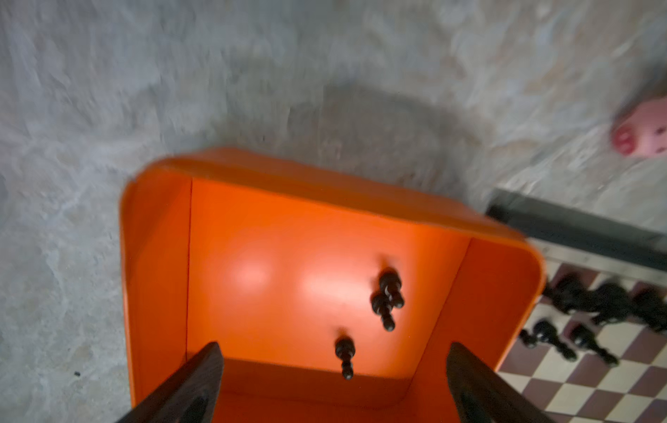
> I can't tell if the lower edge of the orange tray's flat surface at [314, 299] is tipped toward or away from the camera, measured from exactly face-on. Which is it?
away
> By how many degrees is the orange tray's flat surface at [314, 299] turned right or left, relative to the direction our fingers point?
2° right
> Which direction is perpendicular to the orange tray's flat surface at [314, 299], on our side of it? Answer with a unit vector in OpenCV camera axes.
x=0.04, y=0.31, z=-0.95
